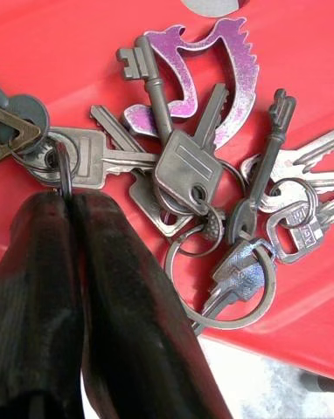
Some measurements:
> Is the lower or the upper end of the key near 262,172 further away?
the upper end
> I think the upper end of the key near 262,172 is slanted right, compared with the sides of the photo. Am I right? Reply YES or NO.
YES
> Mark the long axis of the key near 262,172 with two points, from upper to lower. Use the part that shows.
294,91 and 234,245
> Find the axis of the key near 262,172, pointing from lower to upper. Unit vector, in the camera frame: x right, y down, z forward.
[0.37, -0.88, 0.30]
